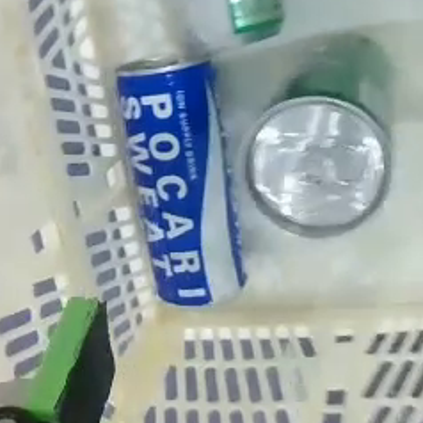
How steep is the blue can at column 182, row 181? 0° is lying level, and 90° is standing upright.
1°

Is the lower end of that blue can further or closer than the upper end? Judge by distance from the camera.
Further

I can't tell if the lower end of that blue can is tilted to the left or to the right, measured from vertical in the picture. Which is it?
To the right

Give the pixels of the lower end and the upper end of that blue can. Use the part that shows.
column 205, row 305 and column 161, row 57

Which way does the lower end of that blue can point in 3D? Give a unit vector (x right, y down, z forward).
(0.15, 0.91, 0.40)

